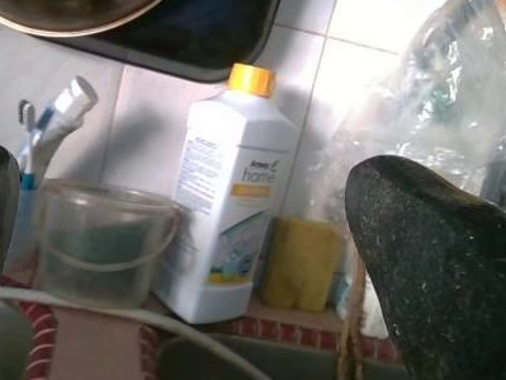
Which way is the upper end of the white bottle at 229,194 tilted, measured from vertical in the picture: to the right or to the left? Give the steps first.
Ends: upper 260,68; lower 196,324
Result: Right
